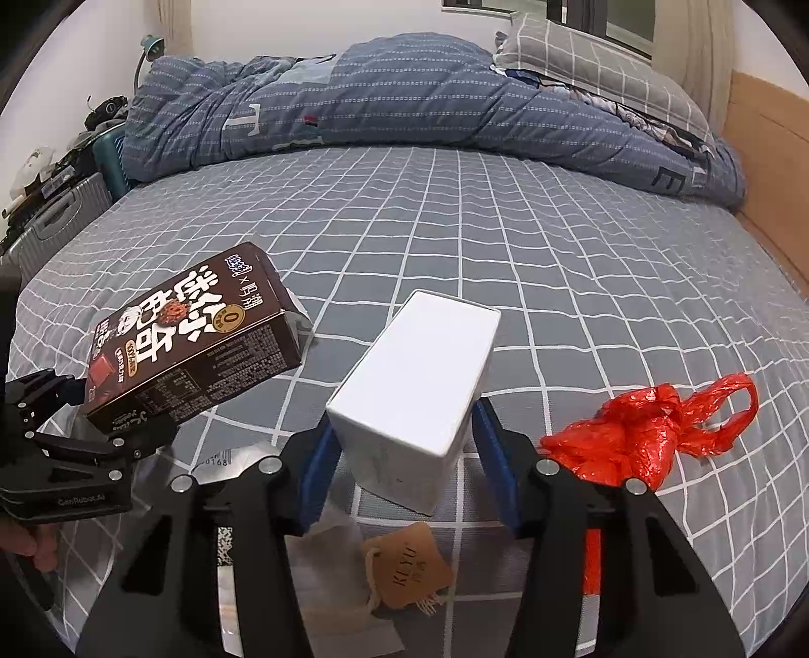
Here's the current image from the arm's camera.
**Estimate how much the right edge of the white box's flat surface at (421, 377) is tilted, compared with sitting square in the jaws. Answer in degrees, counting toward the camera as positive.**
-1

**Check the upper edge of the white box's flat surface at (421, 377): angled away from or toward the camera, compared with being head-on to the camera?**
Away from the camera.

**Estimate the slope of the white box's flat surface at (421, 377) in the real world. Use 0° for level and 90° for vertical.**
2 degrees.

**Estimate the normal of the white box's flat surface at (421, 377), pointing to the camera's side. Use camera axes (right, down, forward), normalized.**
(0.01, -0.69, -0.72)

